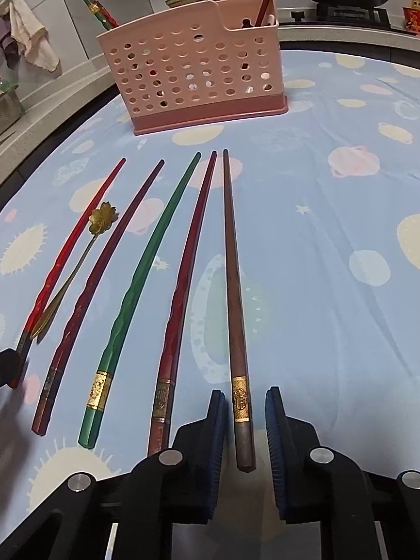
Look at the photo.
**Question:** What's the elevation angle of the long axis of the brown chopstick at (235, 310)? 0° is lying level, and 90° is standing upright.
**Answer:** 1 degree.

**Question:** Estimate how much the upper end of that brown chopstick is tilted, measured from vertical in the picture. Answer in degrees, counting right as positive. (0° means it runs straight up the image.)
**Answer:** -4

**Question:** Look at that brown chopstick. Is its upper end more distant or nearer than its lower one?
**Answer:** More distant.

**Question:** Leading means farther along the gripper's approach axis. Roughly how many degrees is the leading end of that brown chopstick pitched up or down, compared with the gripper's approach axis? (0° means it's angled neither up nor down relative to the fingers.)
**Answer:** 46 degrees up.

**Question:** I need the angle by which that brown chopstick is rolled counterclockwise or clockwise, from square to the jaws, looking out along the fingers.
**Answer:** 6 degrees counterclockwise.

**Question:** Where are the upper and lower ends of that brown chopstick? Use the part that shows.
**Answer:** (225, 149) and (247, 472)

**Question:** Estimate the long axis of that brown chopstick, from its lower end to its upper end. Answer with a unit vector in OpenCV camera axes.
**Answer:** (-0.01, -0.78, 0.62)

